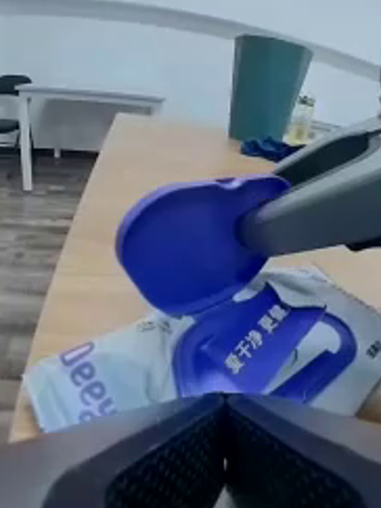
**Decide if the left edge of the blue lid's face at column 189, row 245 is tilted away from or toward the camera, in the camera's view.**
toward

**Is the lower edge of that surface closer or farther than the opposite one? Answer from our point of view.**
farther

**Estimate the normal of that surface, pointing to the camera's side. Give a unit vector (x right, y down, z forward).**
[0.32, 0.44, -0.84]

